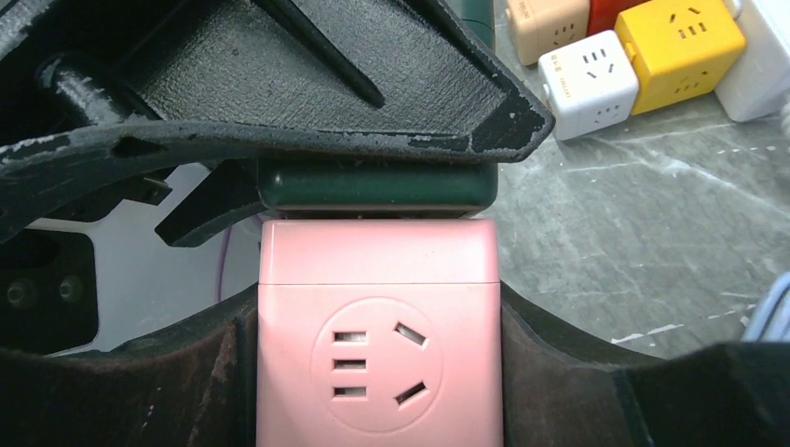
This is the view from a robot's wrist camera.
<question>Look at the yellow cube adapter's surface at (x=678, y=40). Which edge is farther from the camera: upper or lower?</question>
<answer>Upper</answer>
